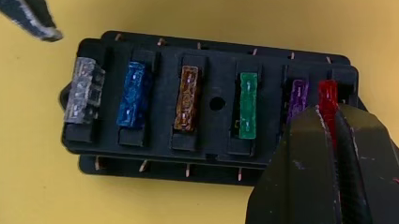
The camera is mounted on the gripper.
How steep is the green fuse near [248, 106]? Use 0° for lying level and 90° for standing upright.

1°.

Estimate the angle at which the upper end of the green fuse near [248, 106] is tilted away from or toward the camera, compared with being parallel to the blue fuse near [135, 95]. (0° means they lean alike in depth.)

3° toward the camera.

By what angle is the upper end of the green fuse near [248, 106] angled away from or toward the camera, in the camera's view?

6° away from the camera.

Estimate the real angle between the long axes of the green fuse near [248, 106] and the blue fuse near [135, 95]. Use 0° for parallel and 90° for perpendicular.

5°.

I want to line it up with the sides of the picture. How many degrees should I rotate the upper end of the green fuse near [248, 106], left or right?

Turn it 1° left.

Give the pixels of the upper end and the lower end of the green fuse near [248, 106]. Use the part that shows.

[249, 73] and [247, 139]

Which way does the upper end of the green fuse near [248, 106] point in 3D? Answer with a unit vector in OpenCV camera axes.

x=0.04, y=-1.00, z=0.09

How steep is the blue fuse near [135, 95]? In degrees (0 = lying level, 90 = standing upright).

2°.

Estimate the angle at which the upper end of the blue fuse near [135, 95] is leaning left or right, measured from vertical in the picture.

10° right.

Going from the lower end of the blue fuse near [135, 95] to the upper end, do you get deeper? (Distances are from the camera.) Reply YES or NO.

YES

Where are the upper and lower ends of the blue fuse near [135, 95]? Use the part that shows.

[140, 62] and [129, 128]

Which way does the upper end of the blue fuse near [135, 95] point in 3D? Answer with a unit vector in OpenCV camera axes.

x=0.11, y=-0.98, z=0.13

